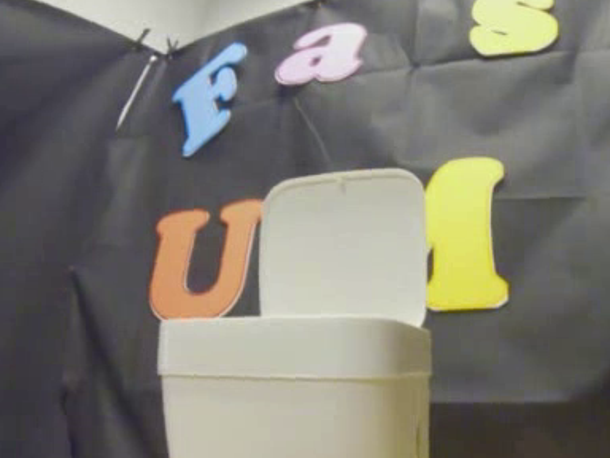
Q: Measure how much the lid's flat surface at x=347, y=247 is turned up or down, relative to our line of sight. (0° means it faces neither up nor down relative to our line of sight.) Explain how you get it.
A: Normal (right, down, forward): x=-0.43, y=-0.18, z=-0.88
Result: Up by 9°
